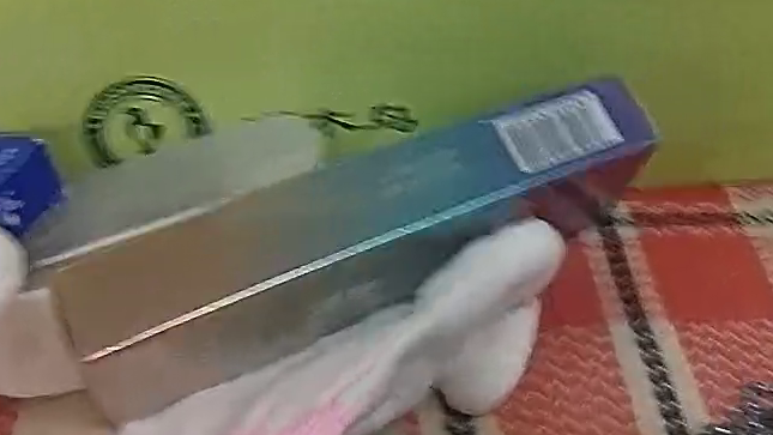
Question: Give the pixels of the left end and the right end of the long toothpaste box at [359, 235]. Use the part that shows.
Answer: [78, 367] and [648, 115]

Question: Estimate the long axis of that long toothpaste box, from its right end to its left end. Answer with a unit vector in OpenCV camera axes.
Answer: (-0.90, 0.37, -0.24)

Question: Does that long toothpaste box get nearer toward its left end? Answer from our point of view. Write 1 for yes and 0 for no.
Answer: 1

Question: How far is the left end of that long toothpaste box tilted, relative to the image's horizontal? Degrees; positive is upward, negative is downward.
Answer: -24

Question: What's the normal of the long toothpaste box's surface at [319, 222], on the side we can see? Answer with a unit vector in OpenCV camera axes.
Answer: (0.07, -0.51, -0.85)

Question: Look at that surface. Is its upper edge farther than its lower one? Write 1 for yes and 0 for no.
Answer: 1

